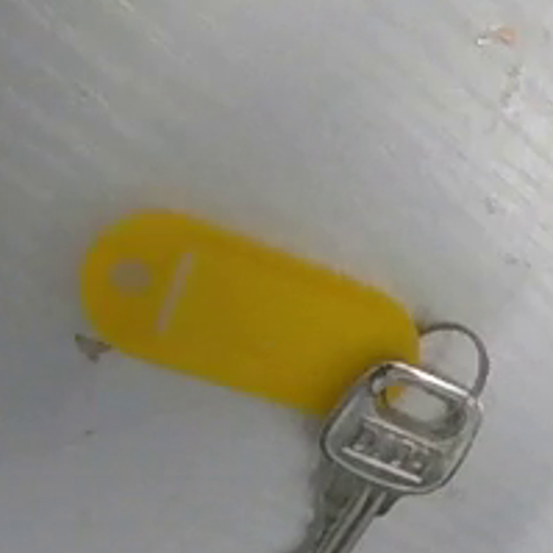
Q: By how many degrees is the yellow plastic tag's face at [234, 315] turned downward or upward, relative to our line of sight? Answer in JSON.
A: {"direction": "down", "degrees": 19}
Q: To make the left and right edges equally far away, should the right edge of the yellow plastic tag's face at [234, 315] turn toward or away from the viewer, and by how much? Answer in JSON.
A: {"turn": "toward", "degrees": 4}
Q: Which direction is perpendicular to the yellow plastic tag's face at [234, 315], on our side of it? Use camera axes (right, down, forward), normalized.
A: [0.09, 0.30, -0.95]
